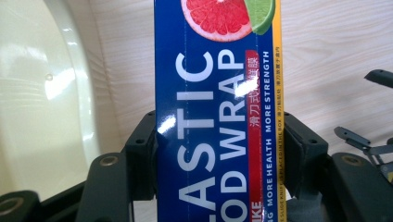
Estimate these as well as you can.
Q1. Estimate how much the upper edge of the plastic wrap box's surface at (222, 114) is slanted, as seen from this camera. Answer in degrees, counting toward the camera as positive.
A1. -1

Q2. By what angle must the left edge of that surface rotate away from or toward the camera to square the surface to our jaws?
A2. turn it away from the camera by 1°

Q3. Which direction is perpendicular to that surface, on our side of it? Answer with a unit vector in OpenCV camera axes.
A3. [0.02, -0.03, -1.00]

